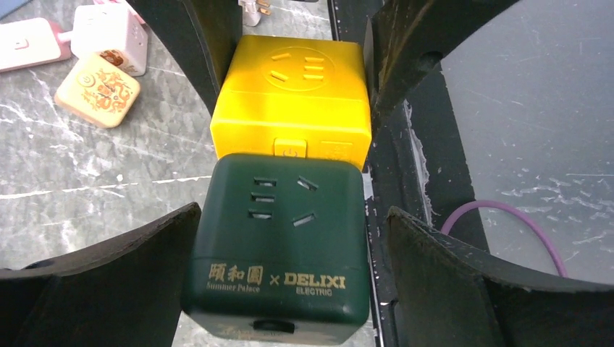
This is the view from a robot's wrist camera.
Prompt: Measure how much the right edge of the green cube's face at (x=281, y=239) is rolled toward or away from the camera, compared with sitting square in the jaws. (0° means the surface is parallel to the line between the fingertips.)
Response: away from the camera by 2 degrees

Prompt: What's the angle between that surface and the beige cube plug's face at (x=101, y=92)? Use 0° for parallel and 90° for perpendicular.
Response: 52 degrees

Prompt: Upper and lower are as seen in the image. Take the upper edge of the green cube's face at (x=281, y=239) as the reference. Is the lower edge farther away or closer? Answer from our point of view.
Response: closer

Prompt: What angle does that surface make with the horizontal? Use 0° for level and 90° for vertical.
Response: 18 degrees

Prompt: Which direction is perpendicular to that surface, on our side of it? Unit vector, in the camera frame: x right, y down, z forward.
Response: (0.05, -0.56, -0.83)

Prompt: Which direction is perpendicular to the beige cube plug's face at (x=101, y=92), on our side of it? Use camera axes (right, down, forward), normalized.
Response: (0.65, 0.08, -0.75)

